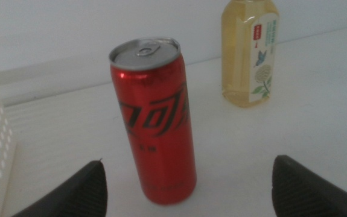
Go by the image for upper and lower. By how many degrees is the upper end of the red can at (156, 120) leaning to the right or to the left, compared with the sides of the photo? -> 10° left.
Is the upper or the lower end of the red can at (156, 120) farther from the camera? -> Lower.
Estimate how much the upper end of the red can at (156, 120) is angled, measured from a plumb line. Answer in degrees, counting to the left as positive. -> 1
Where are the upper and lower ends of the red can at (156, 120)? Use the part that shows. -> (142, 38) and (171, 203)
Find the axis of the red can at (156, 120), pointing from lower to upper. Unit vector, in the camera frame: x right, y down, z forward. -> [-0.10, -0.81, -0.57]
